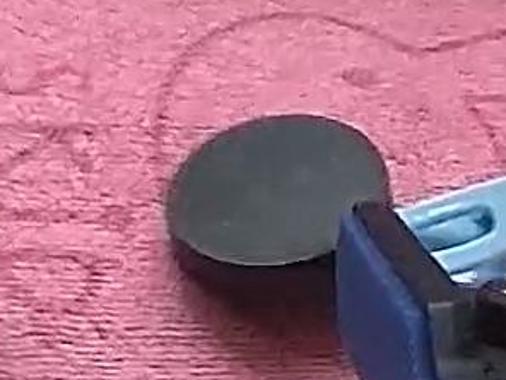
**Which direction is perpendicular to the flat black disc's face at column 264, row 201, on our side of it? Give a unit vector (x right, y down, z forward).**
[-0.10, -0.69, -0.72]

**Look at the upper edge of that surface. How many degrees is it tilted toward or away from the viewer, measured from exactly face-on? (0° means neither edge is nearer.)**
43 deg away

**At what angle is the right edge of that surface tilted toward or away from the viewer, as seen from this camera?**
7 deg toward

